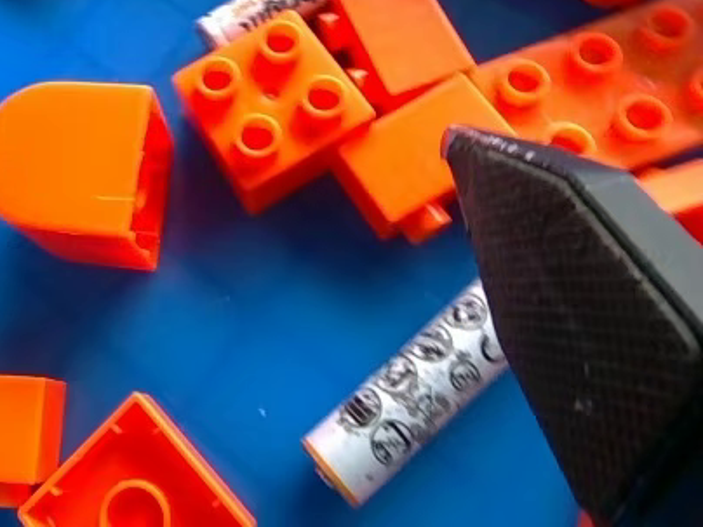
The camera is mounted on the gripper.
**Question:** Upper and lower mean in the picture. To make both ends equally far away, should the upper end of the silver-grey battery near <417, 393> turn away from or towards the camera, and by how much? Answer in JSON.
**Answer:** {"turn": "towards", "degrees": 9}

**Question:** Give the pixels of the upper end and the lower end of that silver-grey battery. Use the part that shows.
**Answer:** <506, 303> and <328, 483>

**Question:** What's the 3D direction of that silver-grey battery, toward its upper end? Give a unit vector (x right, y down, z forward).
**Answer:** (0.70, -0.68, 0.22)

